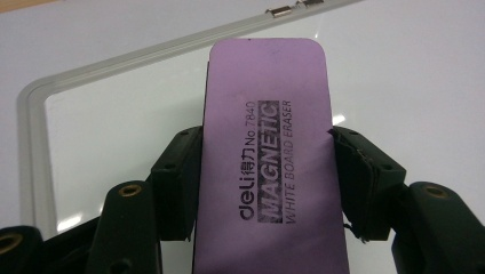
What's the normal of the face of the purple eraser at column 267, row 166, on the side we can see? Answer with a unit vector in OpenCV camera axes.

(-0.02, -0.35, -0.94)

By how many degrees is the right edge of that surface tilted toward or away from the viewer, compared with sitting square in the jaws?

1° toward.

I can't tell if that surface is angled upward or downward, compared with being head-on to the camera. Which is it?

Up.

